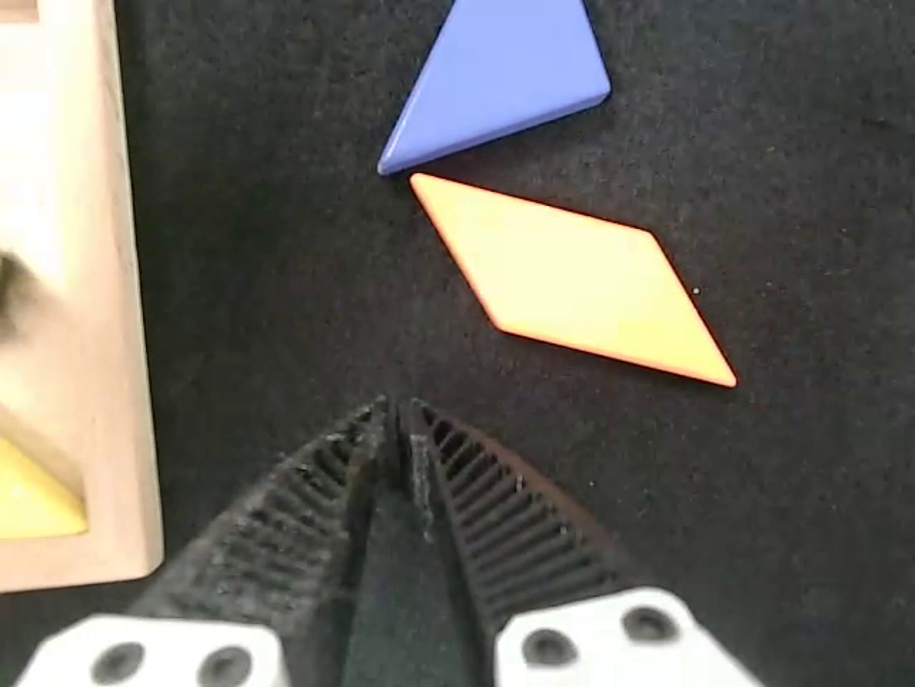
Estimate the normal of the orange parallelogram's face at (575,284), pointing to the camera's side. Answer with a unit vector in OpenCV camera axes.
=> [0.03, -0.02, -1.00]
